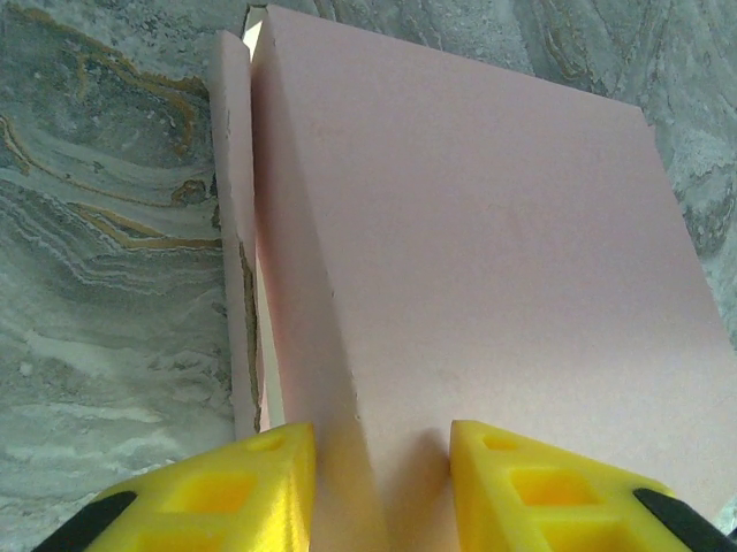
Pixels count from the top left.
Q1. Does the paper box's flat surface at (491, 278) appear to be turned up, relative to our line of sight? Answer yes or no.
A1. Yes.

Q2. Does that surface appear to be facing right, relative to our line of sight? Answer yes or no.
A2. Yes.

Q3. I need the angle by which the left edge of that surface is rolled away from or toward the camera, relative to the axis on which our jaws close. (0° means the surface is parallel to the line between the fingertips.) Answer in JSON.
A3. {"direction": "toward", "degrees": 33}

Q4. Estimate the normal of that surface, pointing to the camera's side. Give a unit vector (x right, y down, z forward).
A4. [0.52, -0.28, -0.81]

